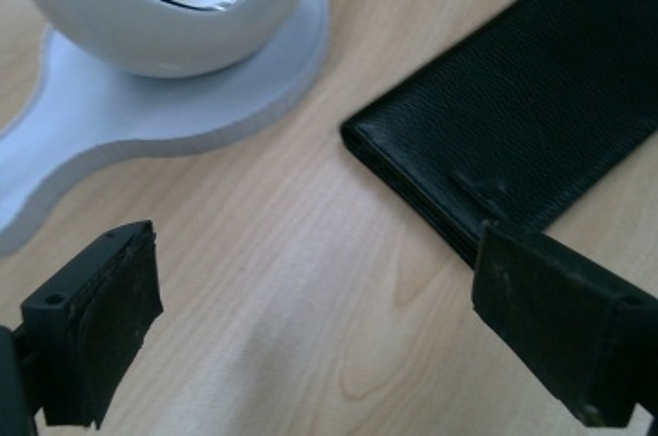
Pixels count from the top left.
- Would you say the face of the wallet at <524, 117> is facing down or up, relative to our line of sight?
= up
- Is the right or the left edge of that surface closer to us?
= left
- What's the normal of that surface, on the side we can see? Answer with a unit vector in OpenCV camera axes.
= x=0.11, y=-0.33, z=-0.94
